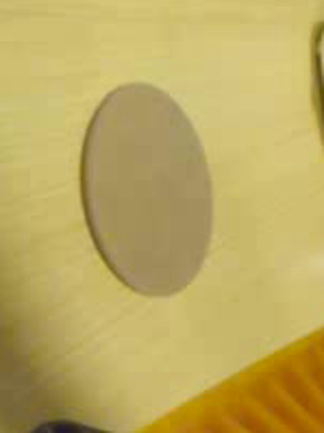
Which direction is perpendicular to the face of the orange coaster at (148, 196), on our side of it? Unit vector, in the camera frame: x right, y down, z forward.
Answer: x=0.85, y=-0.06, z=-0.52
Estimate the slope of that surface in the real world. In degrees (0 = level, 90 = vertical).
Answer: 1°.
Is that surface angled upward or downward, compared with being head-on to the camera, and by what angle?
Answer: 7° up.
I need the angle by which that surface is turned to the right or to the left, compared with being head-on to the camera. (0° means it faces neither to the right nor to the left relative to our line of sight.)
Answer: 58° right.
